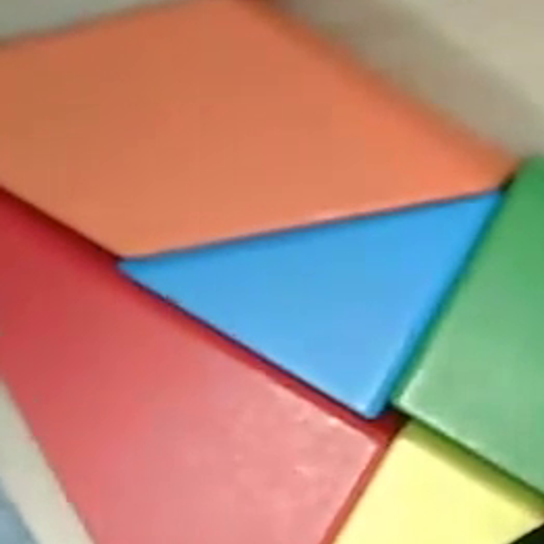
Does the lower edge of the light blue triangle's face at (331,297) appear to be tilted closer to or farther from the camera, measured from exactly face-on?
farther from the camera
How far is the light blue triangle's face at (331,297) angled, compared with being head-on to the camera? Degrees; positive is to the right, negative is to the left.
-26
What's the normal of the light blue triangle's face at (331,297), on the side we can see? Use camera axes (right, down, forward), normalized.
(-0.46, 0.34, -0.82)
